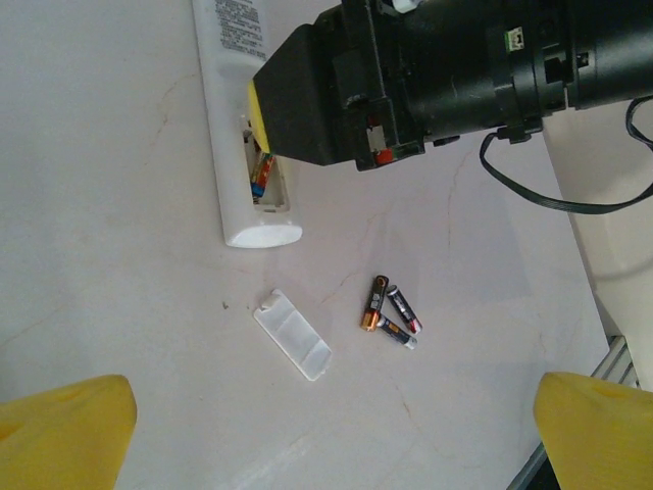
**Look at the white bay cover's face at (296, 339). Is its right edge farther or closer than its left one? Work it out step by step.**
Normal (right, down, forward): x=0.60, y=-0.19, z=-0.78
Result: farther

